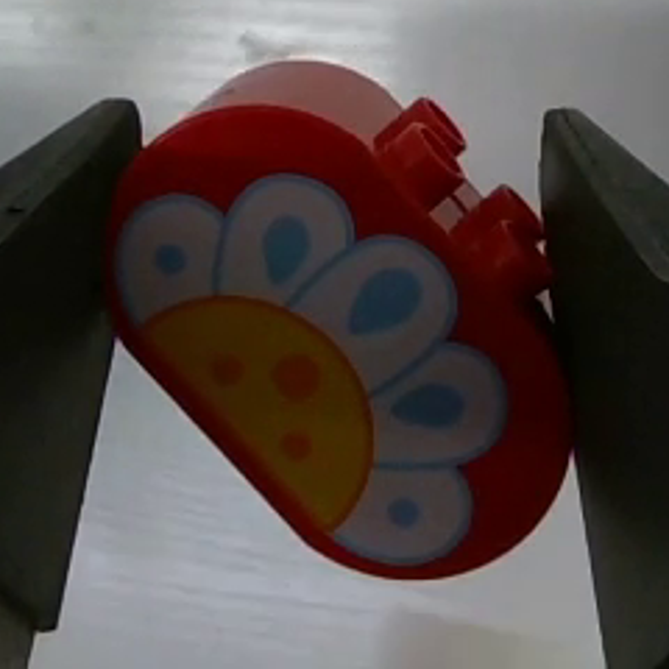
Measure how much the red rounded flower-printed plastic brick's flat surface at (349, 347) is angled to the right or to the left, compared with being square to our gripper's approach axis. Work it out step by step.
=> Normal (right, down, forward): x=-0.21, y=0.41, z=-0.89
Fingers: x=0.03, y=-0.92, z=0.39
Result: 13° to the left
